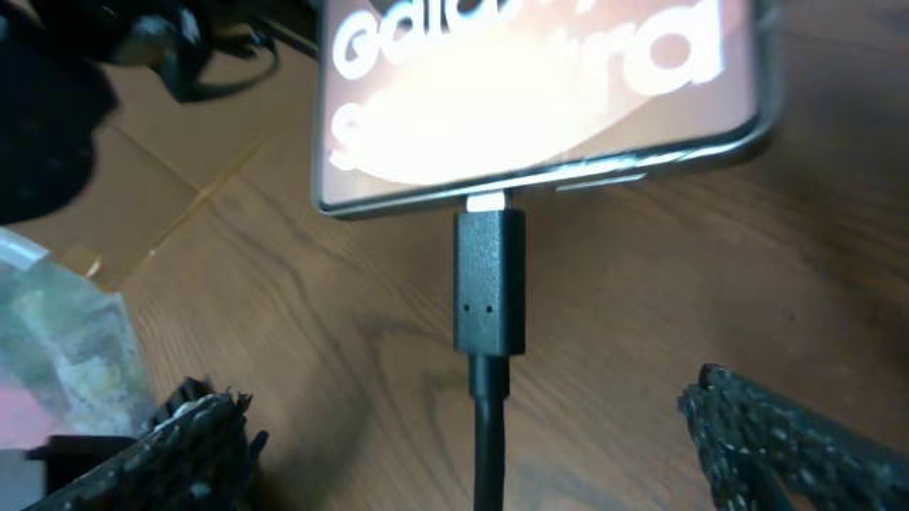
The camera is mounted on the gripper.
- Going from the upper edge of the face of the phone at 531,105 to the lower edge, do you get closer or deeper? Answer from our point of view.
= closer
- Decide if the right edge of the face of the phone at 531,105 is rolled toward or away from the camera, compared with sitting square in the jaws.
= toward the camera
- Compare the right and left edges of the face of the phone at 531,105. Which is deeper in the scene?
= the left edge
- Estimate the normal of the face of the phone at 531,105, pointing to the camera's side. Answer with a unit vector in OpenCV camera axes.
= (-0.56, -0.08, -0.83)
